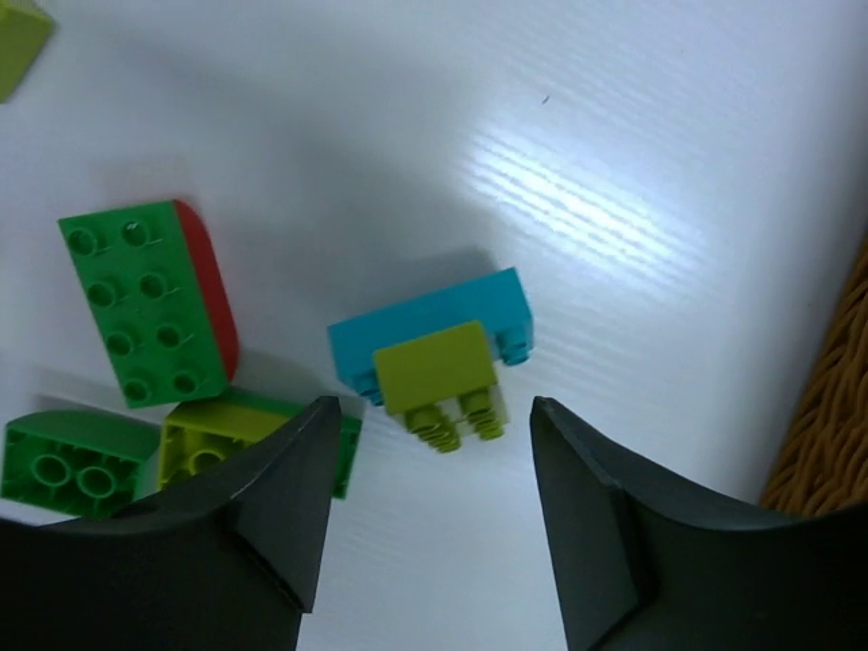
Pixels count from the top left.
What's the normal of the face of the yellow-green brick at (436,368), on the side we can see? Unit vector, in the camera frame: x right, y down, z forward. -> [-0.16, -0.36, -0.92]
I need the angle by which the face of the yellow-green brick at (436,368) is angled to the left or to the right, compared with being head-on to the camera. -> Left by 10°
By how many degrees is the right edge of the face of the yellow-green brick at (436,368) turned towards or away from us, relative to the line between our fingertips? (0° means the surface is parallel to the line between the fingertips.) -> Towards by 9°
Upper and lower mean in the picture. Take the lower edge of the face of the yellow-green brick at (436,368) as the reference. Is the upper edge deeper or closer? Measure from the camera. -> Deeper
